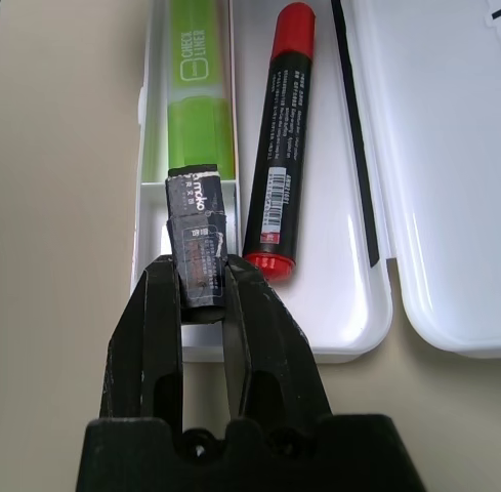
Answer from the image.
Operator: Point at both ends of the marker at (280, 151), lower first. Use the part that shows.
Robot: (266, 279) and (296, 2)
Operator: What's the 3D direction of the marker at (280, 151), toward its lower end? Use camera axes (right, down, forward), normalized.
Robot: [-0.12, 0.94, -0.33]
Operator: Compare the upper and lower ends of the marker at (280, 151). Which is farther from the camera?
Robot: Upper.
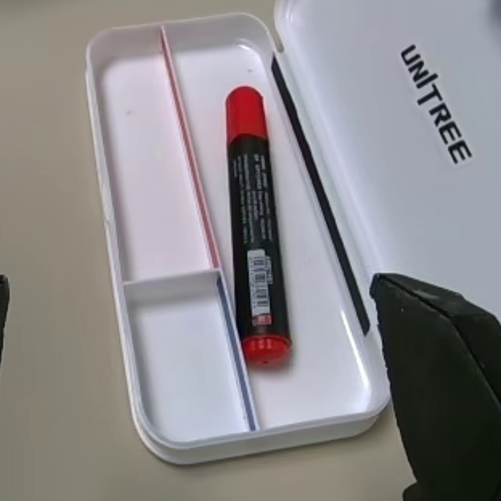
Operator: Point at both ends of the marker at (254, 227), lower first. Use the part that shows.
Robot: (263, 365) and (244, 87)
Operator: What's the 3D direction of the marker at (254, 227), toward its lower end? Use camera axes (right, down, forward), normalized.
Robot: [0.06, 0.86, -0.50]
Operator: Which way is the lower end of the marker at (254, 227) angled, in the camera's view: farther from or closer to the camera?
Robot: Closer.
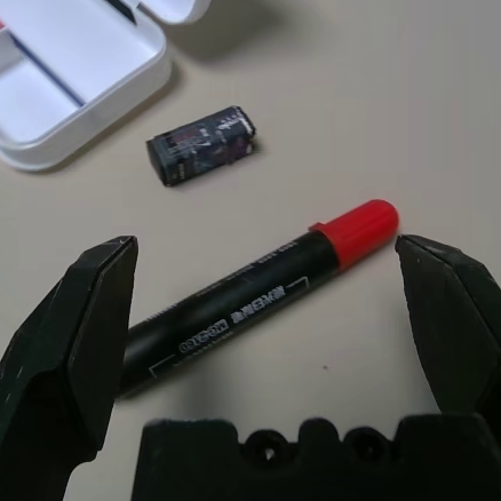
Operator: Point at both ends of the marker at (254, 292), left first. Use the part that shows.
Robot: (108, 375) and (396, 211)
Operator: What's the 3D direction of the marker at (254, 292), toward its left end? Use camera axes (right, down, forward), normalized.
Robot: [-0.85, 0.46, -0.25]
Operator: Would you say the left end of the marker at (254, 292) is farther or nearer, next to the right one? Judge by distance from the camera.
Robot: Nearer.
